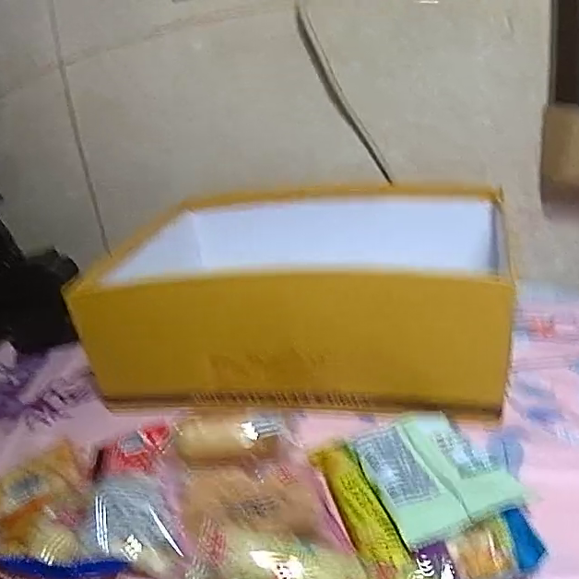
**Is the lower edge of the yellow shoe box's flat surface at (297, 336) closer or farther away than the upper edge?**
farther away

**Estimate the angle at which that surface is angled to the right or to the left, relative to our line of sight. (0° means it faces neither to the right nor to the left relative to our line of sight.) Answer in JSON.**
{"direction": "left", "degrees": 17}

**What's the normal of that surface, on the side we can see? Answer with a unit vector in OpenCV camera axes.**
[-0.27, 0.46, -0.85]

